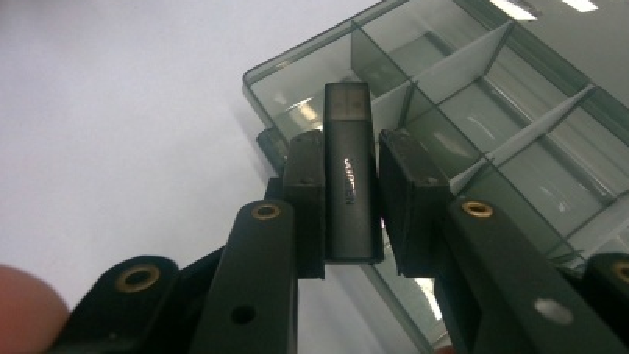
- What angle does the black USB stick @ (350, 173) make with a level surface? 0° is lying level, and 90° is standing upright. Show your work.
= Ends: upper (345, 83); lower (355, 263)
Axis, lower to upper (right, down, forward): x=0.00, y=-0.90, z=0.43
Up: x=-0.10, y=-0.37, z=-0.92
Result: 4 degrees
